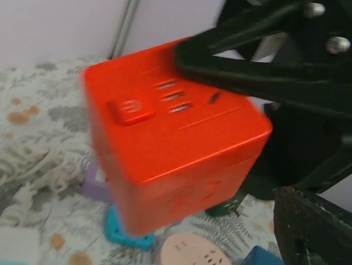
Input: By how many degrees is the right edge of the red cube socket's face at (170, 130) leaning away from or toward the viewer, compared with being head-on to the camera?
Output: away from the viewer by 7°
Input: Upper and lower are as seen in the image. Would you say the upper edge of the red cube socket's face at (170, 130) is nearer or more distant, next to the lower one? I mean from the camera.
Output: more distant
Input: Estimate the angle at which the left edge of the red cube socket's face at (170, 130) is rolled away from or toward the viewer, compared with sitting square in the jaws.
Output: away from the viewer by 1°
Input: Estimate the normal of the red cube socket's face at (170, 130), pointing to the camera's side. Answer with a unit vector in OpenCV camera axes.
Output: x=0.12, y=-0.48, z=-0.87
